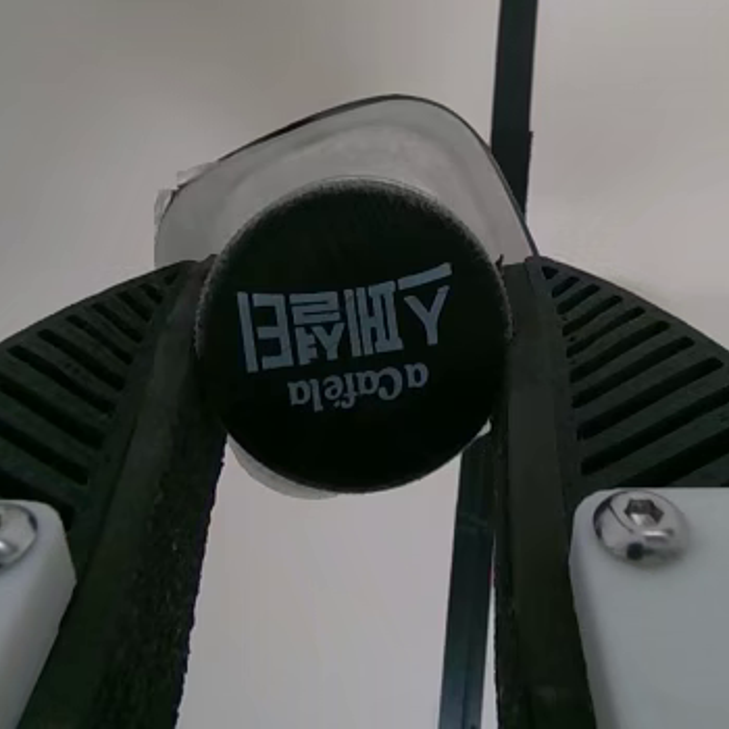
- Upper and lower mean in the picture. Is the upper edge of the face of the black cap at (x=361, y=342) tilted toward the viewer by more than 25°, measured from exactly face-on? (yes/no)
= No.
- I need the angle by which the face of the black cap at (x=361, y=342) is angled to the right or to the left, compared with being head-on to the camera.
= 1° left.
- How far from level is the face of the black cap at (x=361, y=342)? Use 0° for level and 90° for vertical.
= 15°.
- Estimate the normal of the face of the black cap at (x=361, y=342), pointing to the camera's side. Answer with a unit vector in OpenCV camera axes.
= [-0.01, 0.28, -0.96]
